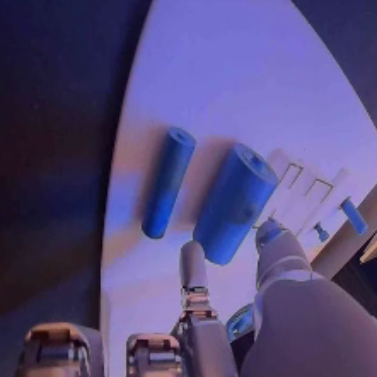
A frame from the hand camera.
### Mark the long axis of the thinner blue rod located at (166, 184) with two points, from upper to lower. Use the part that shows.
(184, 130) and (151, 237)

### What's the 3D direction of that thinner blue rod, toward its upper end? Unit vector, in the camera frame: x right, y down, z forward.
x=0.36, y=-0.79, z=-0.48

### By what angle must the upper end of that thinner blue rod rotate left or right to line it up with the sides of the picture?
turn it left by 17°

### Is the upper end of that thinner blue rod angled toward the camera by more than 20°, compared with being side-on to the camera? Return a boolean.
true

